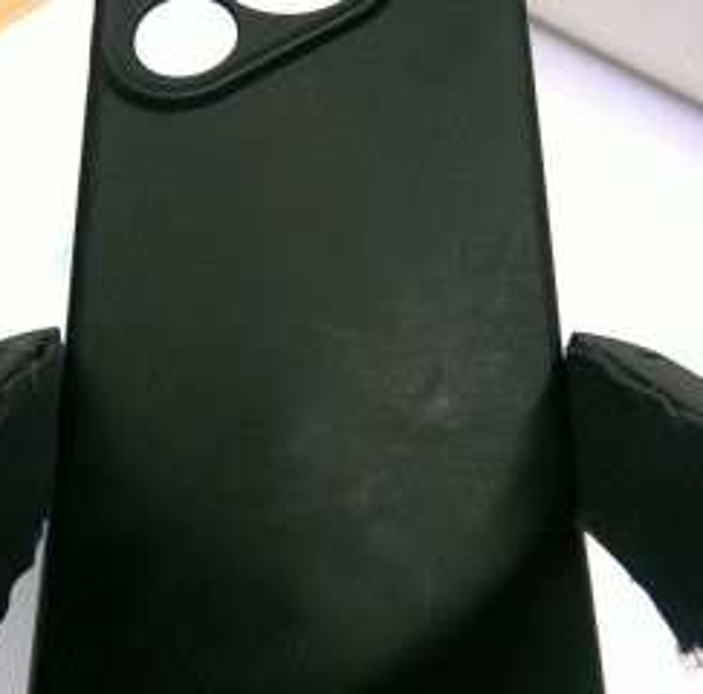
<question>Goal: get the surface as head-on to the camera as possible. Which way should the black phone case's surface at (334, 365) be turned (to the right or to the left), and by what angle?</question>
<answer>turn it left by 7 degrees</answer>
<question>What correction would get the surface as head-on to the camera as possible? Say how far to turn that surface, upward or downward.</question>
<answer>turn it down by 9 degrees</answer>
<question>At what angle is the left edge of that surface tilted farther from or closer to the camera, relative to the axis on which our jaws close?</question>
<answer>0 degrees</answer>
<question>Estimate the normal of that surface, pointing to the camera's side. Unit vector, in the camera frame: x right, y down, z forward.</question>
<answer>(0.15, -0.19, -0.97)</answer>
